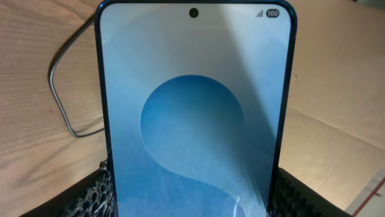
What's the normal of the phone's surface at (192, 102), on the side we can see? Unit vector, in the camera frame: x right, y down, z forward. [-0.04, 0.24, -0.97]
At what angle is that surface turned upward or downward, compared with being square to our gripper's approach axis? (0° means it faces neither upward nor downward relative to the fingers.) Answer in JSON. {"direction": "up", "degrees": 12}
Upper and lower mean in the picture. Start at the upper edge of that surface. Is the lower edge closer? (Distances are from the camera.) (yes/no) No
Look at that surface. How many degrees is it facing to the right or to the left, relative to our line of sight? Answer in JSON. {"direction": "left", "degrees": 2}
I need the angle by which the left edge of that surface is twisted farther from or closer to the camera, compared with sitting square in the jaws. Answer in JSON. {"direction": "farther", "degrees": 2}
